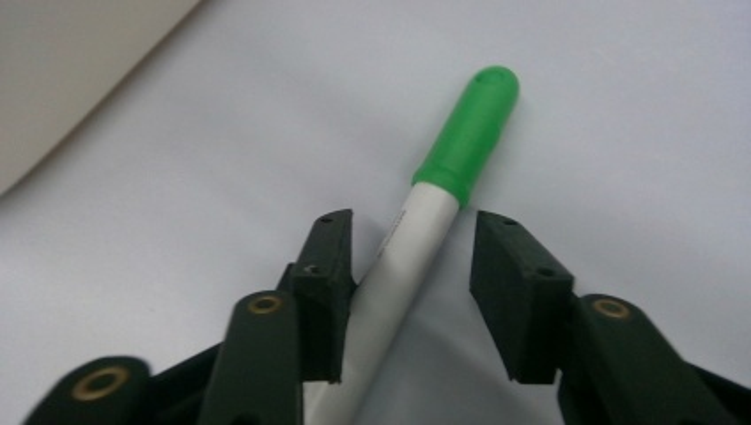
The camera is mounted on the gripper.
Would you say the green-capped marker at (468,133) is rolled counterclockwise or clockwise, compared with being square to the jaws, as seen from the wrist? Clockwise
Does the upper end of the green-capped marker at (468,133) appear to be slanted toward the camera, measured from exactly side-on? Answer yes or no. No
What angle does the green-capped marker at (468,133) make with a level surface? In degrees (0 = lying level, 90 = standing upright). 0°
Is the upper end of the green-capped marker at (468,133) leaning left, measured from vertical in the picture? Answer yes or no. No
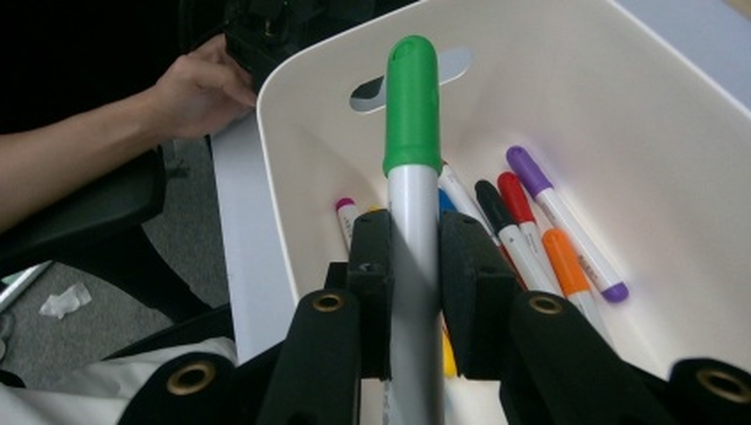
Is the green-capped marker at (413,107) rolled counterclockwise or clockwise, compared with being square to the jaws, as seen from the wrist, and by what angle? Clockwise by 3°
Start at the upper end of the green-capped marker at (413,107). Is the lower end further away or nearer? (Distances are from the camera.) Nearer
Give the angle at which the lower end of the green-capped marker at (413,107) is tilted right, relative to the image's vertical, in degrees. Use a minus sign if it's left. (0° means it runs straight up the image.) -1
